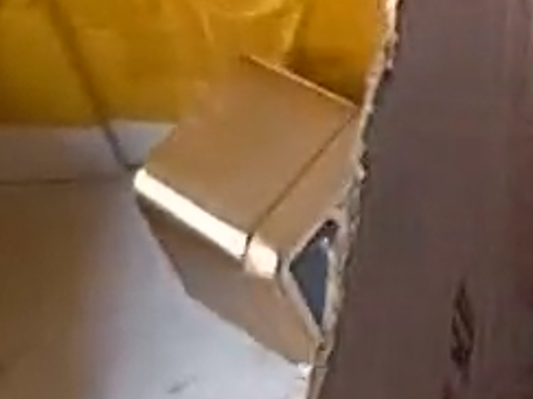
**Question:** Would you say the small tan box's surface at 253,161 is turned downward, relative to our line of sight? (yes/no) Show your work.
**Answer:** Normal (right, down, forward): [-0.34, -0.59, -0.73]
Result: no

